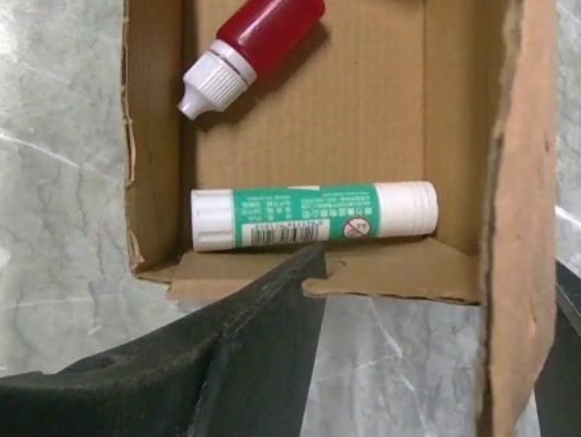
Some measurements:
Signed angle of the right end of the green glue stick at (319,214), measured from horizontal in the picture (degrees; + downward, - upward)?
-4

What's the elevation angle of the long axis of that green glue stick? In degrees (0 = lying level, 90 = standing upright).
4°

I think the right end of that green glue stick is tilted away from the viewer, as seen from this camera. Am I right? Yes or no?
yes

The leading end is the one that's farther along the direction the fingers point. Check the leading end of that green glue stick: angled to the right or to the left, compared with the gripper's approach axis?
to the right

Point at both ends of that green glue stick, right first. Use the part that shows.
(436,206) and (192,223)

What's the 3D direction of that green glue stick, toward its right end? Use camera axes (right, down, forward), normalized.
x=0.98, y=-0.07, z=0.19

